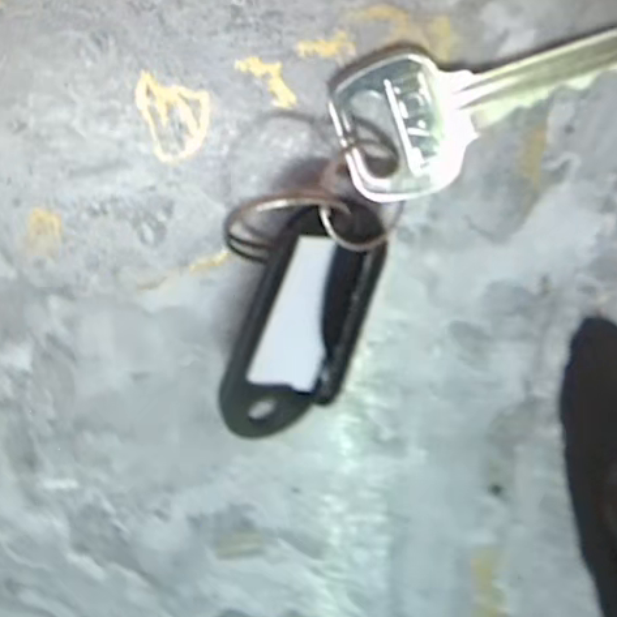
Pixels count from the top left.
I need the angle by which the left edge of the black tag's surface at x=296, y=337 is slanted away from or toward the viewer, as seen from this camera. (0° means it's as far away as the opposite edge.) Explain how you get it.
Normal (right, down, forward): (0.11, 0.65, -0.75)
Result: toward the viewer by 8 degrees

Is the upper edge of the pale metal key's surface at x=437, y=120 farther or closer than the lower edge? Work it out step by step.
Normal (right, down, forward): (0.05, 0.59, -0.81)
Result: closer

